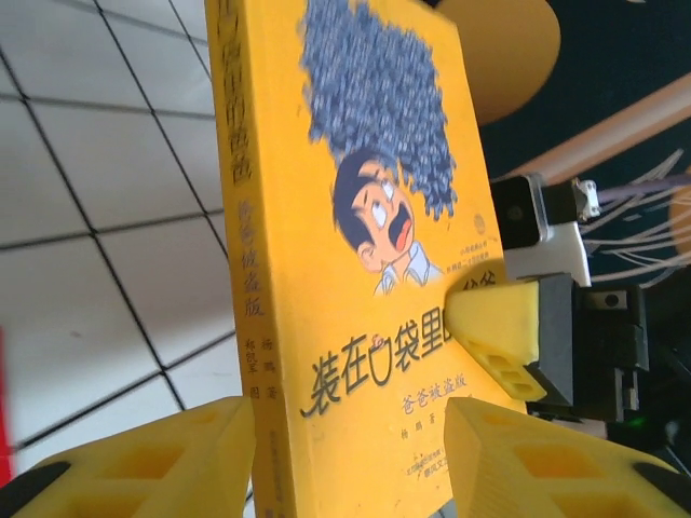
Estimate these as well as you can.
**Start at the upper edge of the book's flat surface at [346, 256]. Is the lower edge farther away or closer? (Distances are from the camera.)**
Closer

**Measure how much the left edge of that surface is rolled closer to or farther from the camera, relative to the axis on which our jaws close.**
46° closer to the camera

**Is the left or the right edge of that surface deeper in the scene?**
The right edge

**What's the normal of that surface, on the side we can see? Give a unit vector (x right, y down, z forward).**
(0.72, -0.15, -0.68)

